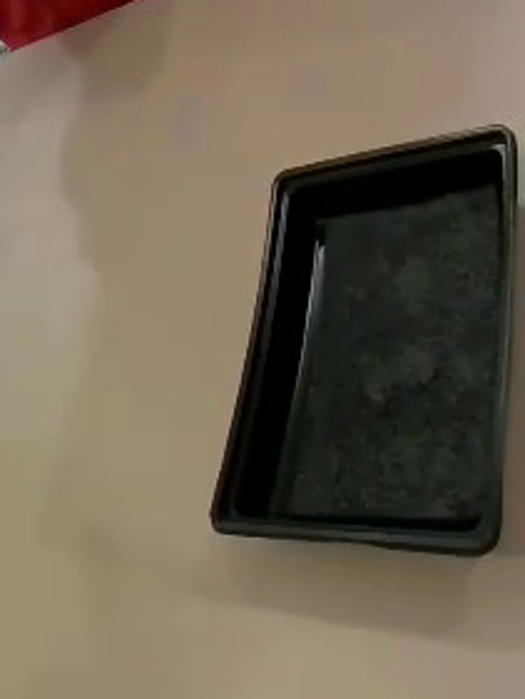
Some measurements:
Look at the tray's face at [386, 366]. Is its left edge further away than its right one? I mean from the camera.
yep
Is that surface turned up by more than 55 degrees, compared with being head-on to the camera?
nope
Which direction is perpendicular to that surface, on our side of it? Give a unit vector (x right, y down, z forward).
x=-0.54, y=-0.46, z=-0.70
